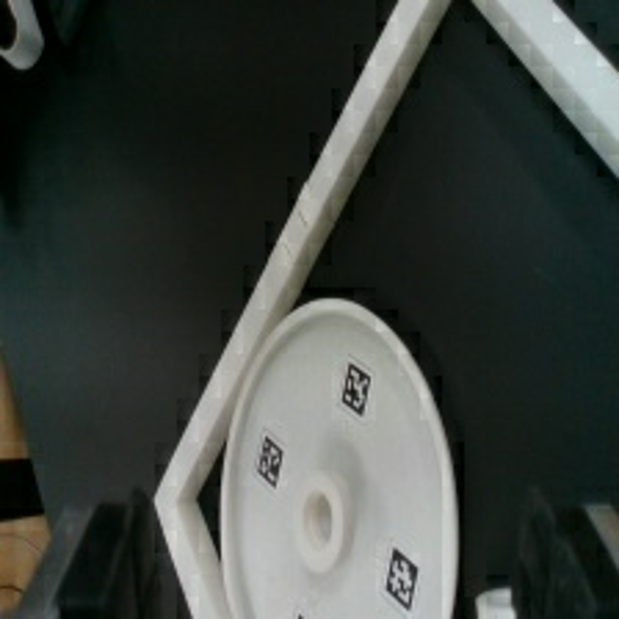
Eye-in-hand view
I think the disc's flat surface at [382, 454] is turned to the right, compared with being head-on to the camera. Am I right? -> no
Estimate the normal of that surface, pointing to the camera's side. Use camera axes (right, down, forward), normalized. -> x=-0.42, y=-0.14, z=-0.90
